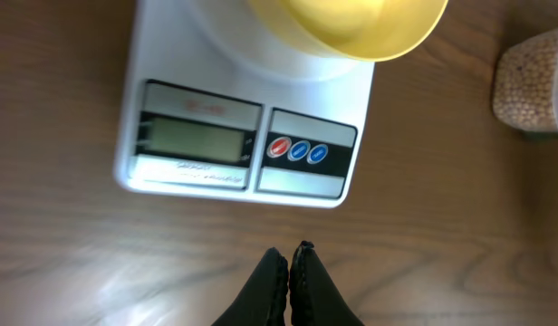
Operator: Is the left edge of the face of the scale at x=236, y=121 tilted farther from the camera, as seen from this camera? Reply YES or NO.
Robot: NO
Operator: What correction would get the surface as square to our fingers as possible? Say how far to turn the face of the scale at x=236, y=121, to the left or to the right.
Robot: turn it 24° to the left
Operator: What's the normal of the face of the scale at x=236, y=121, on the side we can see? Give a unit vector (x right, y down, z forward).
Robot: x=0.36, y=0.19, z=-0.91
